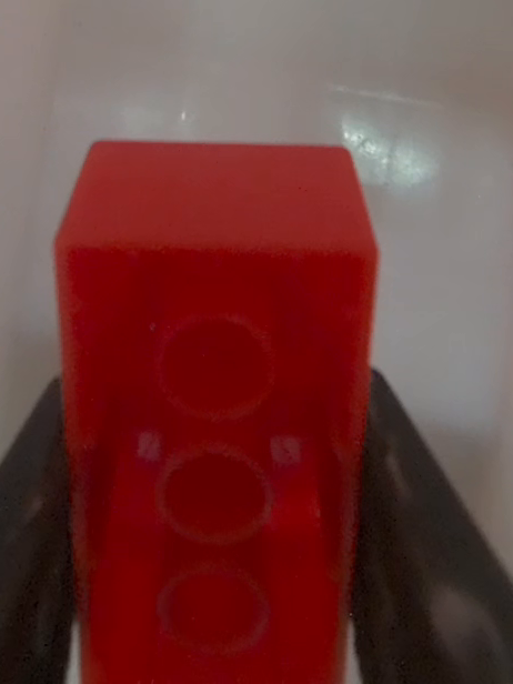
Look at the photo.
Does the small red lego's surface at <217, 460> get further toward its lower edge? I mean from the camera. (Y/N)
Y

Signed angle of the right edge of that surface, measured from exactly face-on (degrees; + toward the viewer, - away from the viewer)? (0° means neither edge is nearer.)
-1

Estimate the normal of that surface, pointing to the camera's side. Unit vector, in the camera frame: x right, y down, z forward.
x=0.06, y=0.55, z=-0.84

